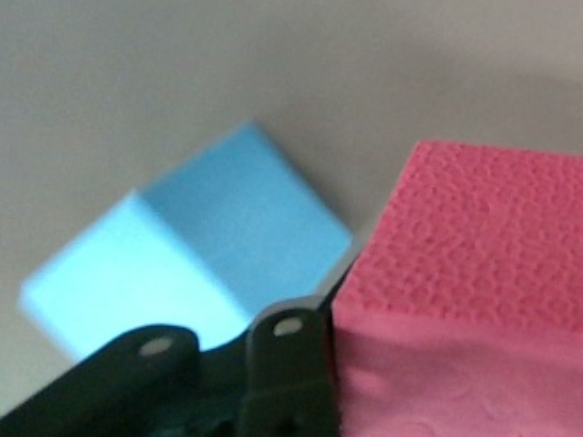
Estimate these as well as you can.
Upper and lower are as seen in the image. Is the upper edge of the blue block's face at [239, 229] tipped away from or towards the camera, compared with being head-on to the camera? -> Away from the camera.
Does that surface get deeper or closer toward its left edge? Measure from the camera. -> Closer.
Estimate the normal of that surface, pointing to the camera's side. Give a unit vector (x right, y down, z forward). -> [0.57, -0.49, -0.66]
